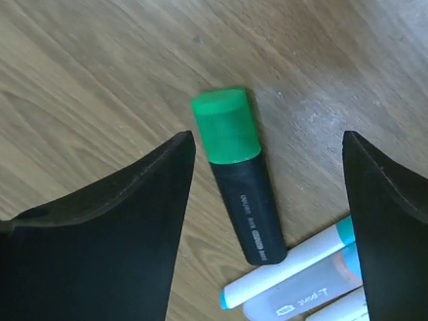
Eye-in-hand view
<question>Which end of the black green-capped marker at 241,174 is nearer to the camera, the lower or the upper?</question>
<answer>the upper end</answer>
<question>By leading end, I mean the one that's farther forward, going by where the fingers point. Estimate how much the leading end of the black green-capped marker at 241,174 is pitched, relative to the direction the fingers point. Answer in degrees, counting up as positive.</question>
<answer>64</answer>
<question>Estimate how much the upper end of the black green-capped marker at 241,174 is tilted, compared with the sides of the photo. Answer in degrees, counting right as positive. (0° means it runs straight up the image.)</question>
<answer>-18</answer>
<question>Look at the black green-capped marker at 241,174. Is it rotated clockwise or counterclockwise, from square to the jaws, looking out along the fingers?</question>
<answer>counterclockwise</answer>
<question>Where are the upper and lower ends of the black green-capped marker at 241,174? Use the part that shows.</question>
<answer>214,90 and 270,266</answer>
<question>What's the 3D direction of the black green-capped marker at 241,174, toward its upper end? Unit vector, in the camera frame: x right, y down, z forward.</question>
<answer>x=-0.29, y=-0.81, z=-0.51</answer>
